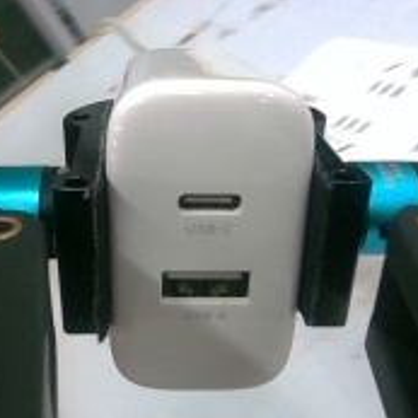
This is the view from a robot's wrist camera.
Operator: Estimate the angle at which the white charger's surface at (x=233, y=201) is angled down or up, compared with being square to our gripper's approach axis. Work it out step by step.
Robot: Normal (right, down, forward): x=0.12, y=0.40, z=-0.91
Fingers: x=-0.11, y=-0.37, z=0.92
Result: 2° down
